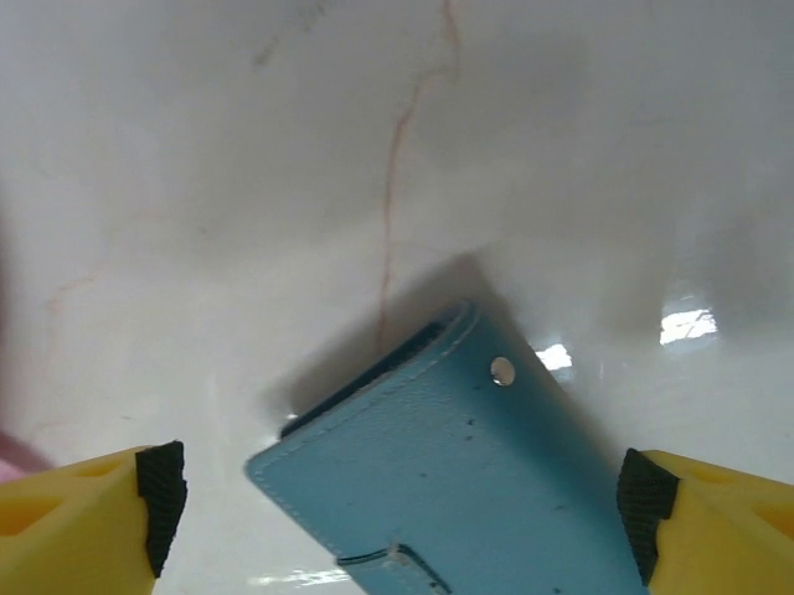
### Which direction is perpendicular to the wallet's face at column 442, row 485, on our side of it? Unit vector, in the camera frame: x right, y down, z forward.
x=-0.17, y=0.39, z=-0.90

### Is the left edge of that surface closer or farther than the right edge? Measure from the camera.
Farther

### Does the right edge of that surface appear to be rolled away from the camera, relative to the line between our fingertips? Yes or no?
No

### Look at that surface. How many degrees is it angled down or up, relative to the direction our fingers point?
3 deg up

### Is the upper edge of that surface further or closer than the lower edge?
Closer

